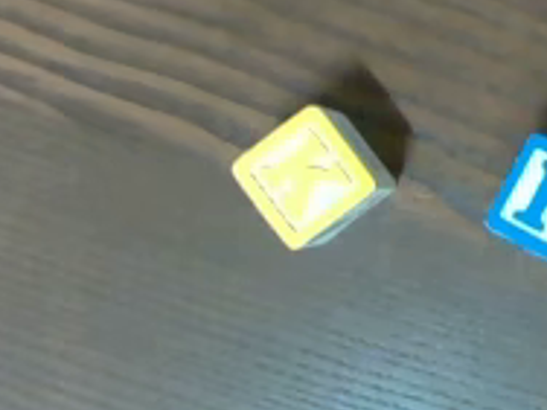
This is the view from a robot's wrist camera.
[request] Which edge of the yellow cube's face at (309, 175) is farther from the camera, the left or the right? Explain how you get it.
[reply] Normal (right, down, forward): [-0.29, 0.00, -0.96]
Result: left
